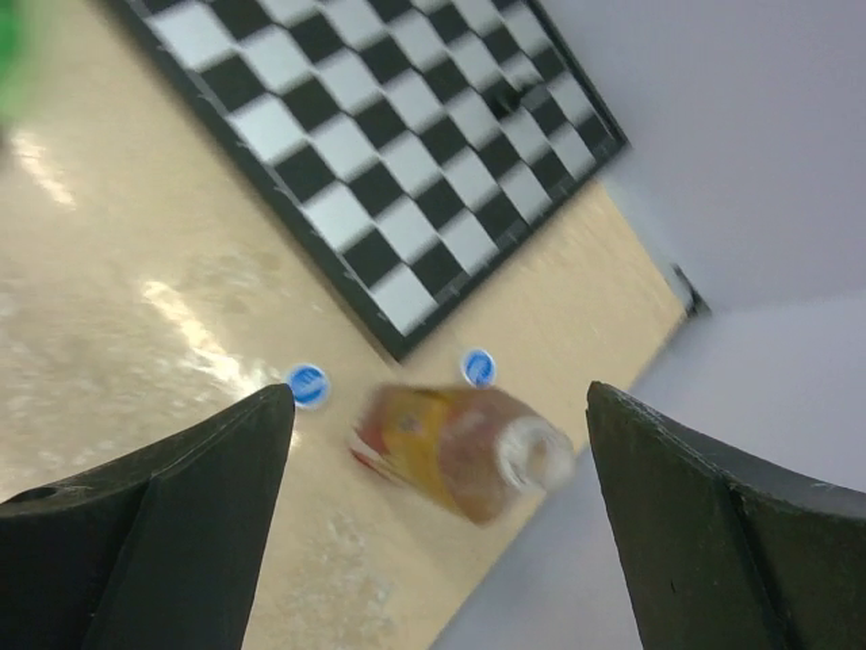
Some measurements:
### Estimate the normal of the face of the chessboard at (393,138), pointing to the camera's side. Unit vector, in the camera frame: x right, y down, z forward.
[0.43, -0.13, -0.89]

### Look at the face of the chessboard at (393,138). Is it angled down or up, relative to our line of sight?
Up

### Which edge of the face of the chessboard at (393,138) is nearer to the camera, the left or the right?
The left edge

